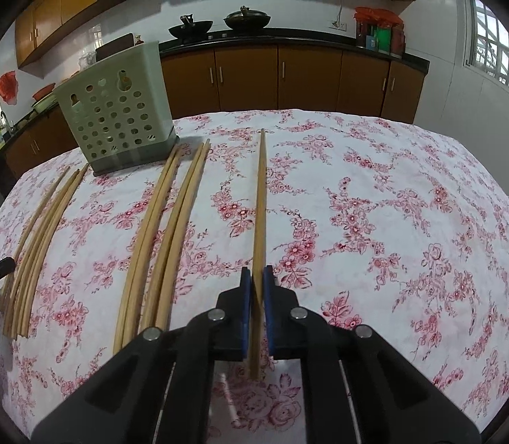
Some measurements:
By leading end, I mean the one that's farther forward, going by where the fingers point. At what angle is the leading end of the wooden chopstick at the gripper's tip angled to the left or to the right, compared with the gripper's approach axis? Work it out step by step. Ends: upper (263, 128); lower (254, 379)
Axis, lower to upper (right, down, forward): (0.04, -0.76, 0.64)
Fingers: (0.01, -0.25, 0.97)
Result: Right by 3 degrees.
